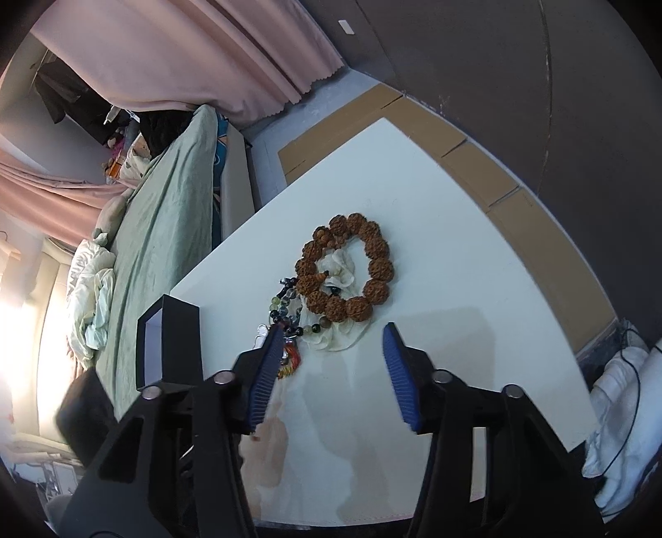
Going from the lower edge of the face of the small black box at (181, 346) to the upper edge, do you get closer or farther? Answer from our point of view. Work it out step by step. Normal (right, down, forward): [0.84, -0.46, -0.30]
Result: Farther
